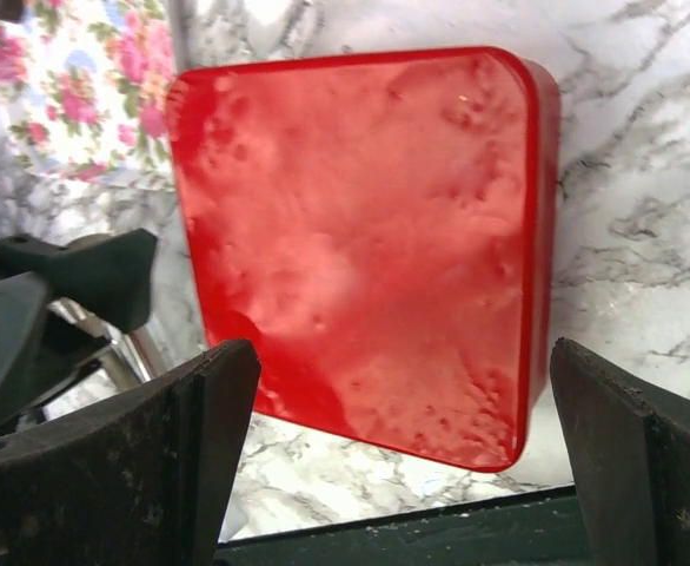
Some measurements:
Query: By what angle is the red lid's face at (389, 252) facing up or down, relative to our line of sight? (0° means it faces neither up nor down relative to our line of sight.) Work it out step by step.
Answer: Normal (right, down, forward): [-0.53, 0.31, -0.79]
Result: Down by 17 degrees
